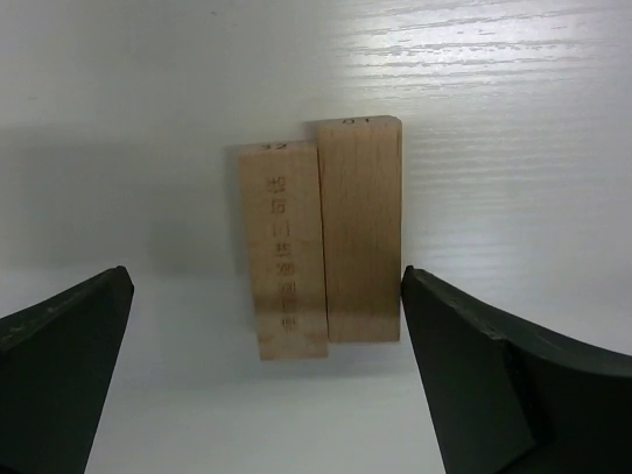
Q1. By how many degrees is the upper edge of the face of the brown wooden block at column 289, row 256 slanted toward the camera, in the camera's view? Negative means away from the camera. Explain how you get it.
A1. Normal (right, down, forward): x=0.05, y=0.36, z=-0.93
Result: 24

